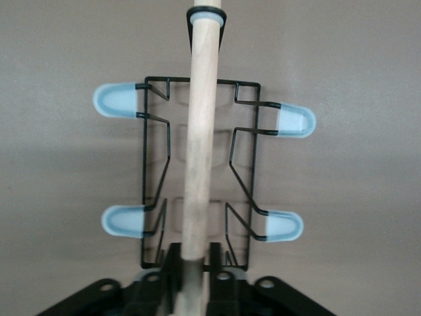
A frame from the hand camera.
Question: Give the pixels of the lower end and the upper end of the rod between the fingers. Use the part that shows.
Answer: (190, 315) and (207, 18)

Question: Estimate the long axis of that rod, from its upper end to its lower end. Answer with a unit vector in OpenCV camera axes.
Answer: [-0.06, 1.00, 0.06]

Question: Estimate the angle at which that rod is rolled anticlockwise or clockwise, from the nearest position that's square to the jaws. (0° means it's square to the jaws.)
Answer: Clockwise by 5 degrees.

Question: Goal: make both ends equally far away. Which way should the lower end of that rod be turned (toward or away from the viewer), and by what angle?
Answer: Turn it toward the viewer by 7 degrees.

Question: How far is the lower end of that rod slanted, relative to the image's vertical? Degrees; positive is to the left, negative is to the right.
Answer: 3

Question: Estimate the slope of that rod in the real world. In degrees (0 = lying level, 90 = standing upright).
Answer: 2 degrees.

